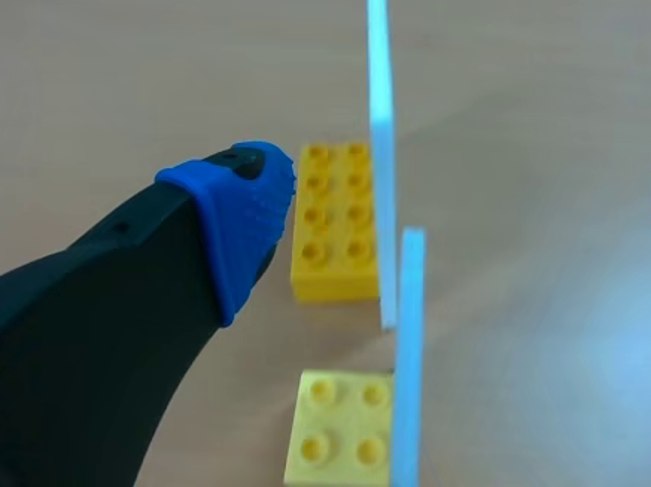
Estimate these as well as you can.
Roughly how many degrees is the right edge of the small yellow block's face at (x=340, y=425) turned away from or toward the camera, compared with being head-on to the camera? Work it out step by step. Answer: Normal (right, down, forward): x=-0.08, y=-0.56, z=-0.82
Result: 4 degrees toward.
